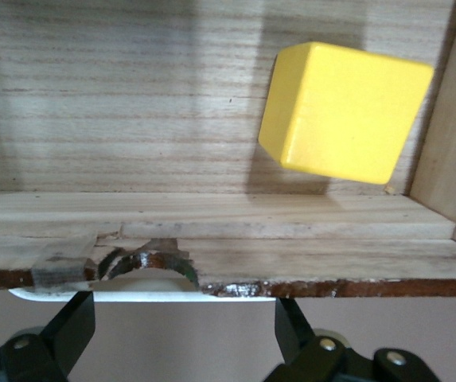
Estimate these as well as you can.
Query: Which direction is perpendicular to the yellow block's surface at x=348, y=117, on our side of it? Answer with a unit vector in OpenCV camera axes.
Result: [0.09, 0.31, -0.94]
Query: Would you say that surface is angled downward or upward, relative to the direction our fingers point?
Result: down
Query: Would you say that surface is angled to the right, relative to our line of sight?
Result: yep
